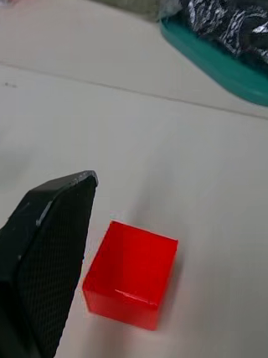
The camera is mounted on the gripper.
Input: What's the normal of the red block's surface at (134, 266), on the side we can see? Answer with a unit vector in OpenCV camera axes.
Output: [0.02, -0.57, -0.82]
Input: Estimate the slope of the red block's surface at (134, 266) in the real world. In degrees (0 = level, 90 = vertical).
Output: 7 degrees
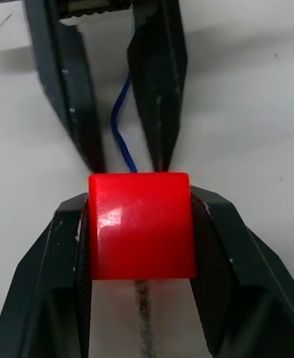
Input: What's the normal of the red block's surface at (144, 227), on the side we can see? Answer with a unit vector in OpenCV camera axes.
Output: [0.09, -0.26, -0.96]
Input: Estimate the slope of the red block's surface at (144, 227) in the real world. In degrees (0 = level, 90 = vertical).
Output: 6 degrees
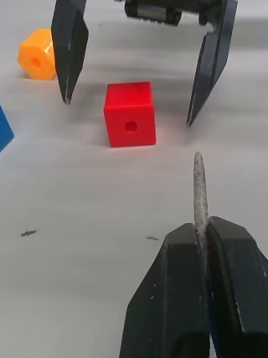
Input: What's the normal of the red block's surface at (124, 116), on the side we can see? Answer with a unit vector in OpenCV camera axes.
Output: [-0.02, 0.66, -0.75]
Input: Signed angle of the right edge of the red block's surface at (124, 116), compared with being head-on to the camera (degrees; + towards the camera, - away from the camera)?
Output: 3
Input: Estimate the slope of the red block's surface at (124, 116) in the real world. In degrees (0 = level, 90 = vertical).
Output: 87 degrees
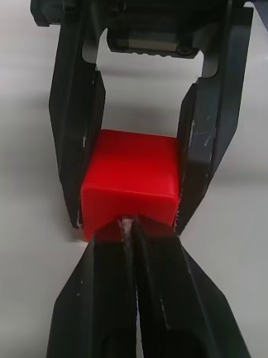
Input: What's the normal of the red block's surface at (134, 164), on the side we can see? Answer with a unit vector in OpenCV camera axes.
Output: [0.07, -0.71, -0.70]
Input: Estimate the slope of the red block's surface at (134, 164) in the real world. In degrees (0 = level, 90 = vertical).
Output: 5 degrees
